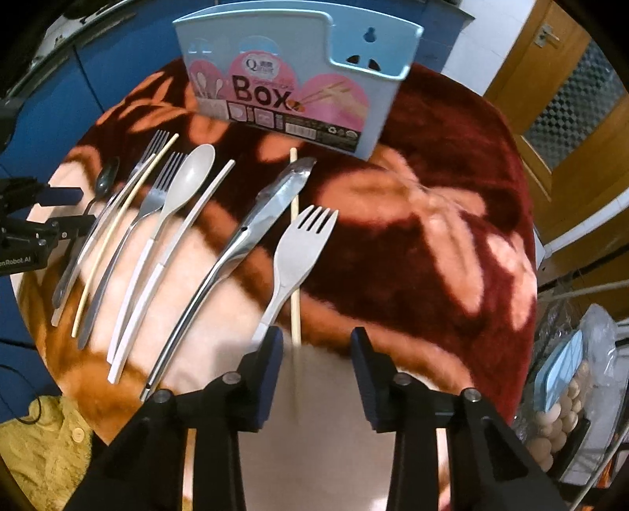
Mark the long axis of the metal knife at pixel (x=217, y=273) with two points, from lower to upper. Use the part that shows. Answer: (x=141, y=400) and (x=312, y=156)
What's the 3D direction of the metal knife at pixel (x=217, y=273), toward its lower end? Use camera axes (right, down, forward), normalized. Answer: x=-0.53, y=0.79, z=-0.33
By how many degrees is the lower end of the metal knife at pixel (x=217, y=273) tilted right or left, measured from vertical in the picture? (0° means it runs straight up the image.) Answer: Left by 35 deg
